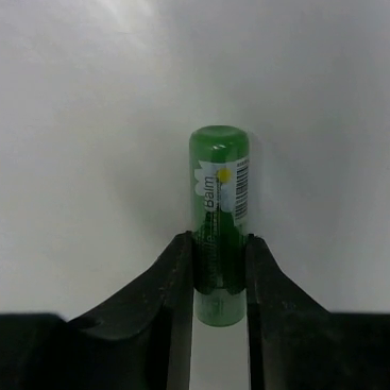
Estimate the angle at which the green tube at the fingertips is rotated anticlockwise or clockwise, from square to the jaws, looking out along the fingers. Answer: Clockwise by 2°
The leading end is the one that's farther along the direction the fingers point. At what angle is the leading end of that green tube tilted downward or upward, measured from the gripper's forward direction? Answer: Upward by 64°
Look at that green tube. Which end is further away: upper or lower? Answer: The lower end
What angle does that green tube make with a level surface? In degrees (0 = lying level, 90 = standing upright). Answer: 1°
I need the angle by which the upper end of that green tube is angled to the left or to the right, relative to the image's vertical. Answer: 0°
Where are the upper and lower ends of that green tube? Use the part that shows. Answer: [218, 125] and [219, 325]
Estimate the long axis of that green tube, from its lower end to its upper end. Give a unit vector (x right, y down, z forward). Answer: x=-0.03, y=-0.92, z=-0.40
